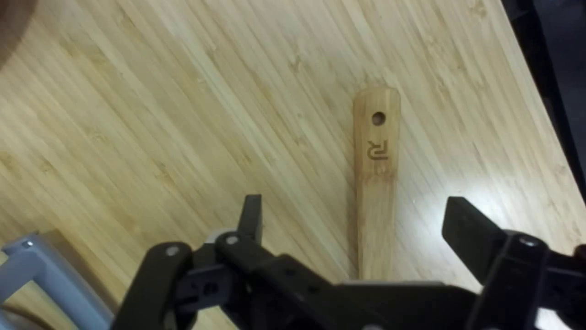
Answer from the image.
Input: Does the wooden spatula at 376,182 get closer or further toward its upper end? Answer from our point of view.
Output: Closer.
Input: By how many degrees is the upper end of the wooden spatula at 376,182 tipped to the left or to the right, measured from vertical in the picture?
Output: 0 degrees.
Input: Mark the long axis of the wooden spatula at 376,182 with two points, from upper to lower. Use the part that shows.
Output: 375,87 and 376,280
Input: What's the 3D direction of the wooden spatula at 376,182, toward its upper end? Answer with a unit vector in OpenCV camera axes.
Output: x=-0.08, y=-0.95, z=-0.29
